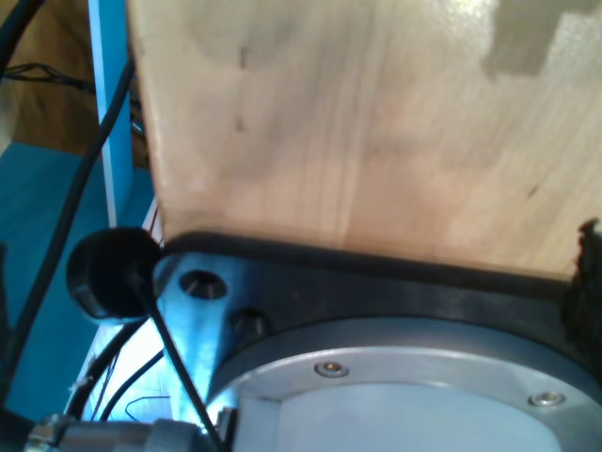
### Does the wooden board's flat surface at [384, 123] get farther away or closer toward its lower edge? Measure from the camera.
farther away

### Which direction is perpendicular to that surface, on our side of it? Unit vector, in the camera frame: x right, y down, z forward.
[-0.09, 0.72, -0.68]

